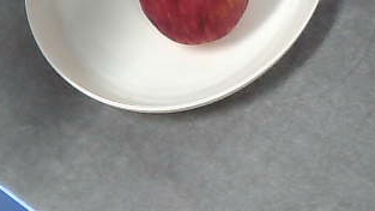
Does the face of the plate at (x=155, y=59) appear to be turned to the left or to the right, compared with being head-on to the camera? to the left
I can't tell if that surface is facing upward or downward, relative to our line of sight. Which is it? upward
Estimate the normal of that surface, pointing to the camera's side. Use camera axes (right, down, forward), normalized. (-0.16, -0.47, -0.87)
